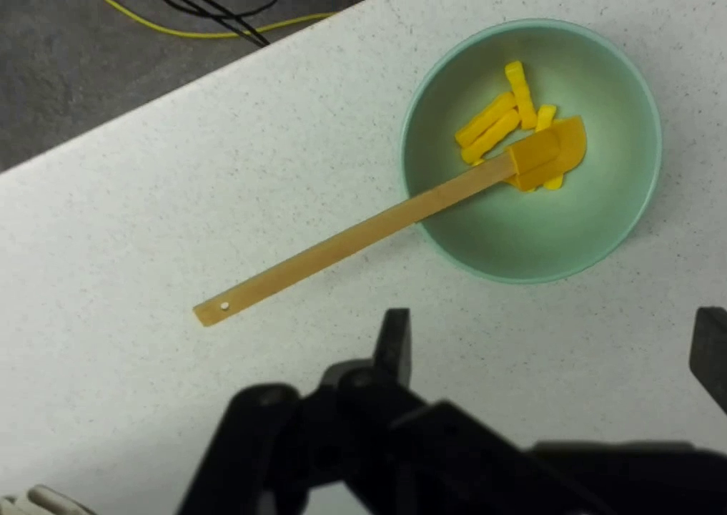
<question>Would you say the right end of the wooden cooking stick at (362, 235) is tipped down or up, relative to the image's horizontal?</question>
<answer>up</answer>
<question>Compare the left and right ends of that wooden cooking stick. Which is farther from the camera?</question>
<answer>right</answer>
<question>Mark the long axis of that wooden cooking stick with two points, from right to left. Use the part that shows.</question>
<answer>(513, 160) and (197, 318)</answer>
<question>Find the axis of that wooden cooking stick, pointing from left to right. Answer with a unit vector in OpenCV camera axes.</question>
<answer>(0.87, -0.46, 0.21)</answer>
